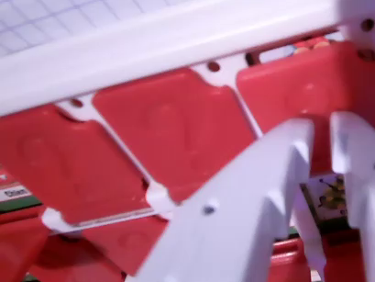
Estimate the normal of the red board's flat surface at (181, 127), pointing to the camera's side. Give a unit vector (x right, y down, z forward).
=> (-0.18, 0.66, -0.73)
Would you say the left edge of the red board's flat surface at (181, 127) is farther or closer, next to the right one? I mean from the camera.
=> farther
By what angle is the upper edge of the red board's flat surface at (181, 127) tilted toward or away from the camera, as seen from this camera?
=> 40 degrees toward the camera
